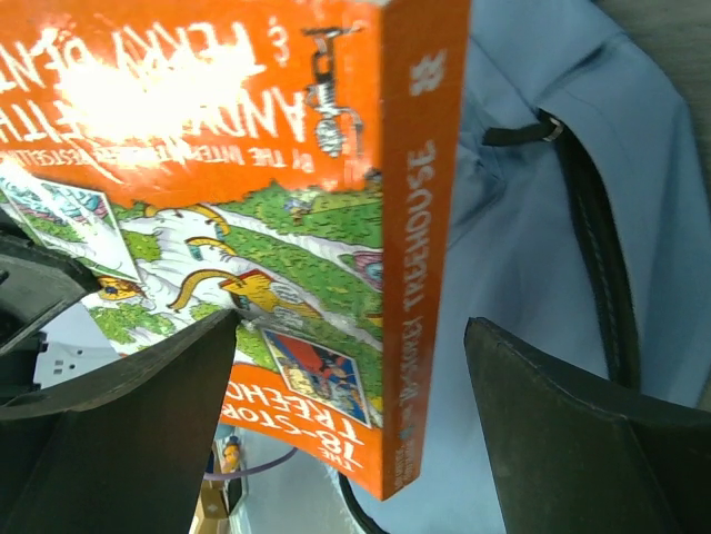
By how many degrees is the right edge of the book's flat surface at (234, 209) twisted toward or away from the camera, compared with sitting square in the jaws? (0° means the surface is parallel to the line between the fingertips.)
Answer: toward the camera by 20 degrees
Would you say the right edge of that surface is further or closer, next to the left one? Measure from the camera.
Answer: closer
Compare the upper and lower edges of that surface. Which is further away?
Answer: the lower edge
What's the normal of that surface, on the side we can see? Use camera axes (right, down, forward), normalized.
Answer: x=-0.34, y=0.65, z=-0.68
